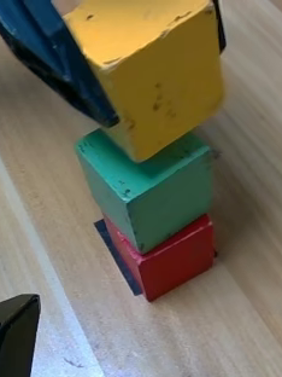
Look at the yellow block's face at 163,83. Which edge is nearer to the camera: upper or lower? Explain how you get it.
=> Normal (right, down, forward): [0.51, 0.48, -0.71]
Result: the upper edge
